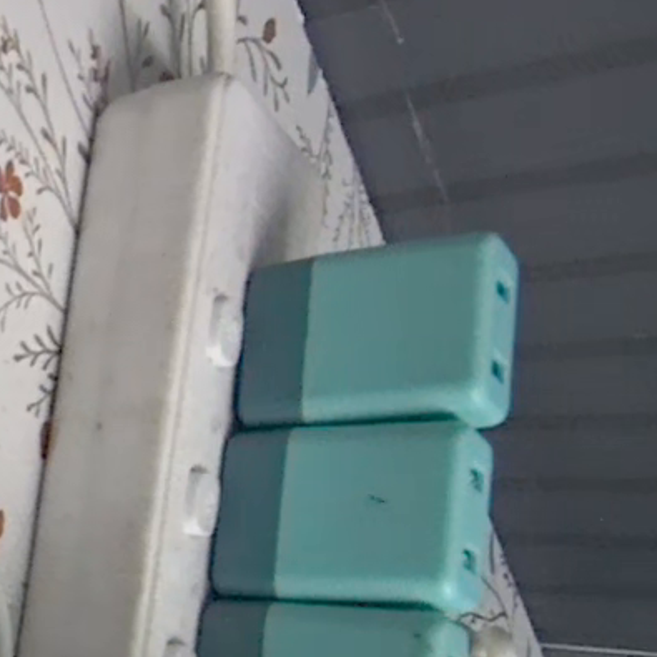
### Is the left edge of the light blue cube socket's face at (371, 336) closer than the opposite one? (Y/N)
N

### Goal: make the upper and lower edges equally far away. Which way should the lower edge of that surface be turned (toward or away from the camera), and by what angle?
turn it 16° away from the camera

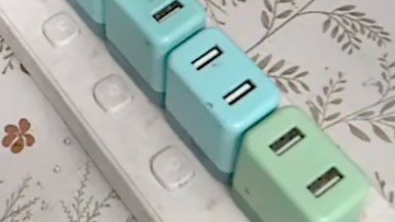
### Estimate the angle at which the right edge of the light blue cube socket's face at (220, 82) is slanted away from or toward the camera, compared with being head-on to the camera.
2° away

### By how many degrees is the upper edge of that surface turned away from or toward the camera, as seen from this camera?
30° away

